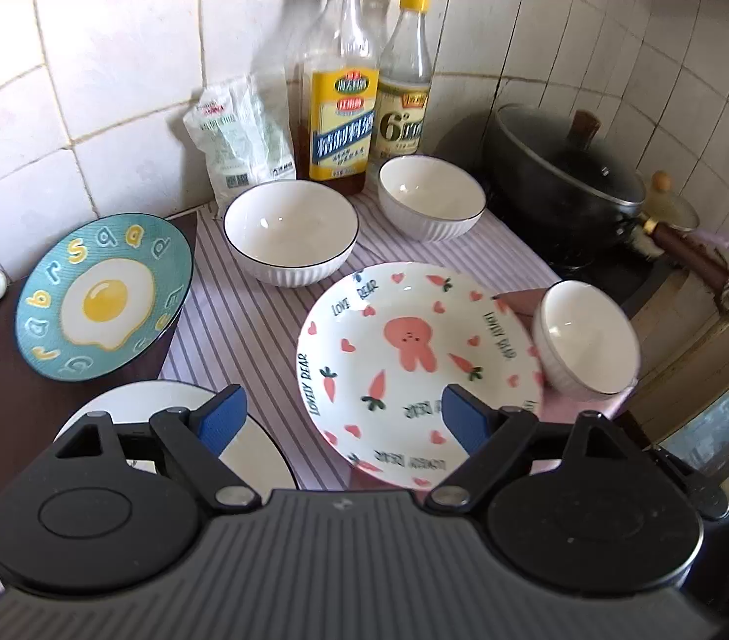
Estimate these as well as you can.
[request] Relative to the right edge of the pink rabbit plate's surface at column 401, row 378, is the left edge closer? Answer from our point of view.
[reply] yes
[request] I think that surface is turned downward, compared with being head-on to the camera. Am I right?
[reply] no
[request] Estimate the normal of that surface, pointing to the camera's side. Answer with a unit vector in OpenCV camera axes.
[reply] (0.15, -0.55, -0.82)
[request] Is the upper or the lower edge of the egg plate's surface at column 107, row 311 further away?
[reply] the upper edge
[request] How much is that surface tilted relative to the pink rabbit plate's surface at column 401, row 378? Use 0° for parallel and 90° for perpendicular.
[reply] 0°
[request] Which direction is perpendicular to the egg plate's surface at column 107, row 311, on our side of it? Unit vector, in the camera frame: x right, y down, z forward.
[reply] (0.15, -0.55, -0.82)
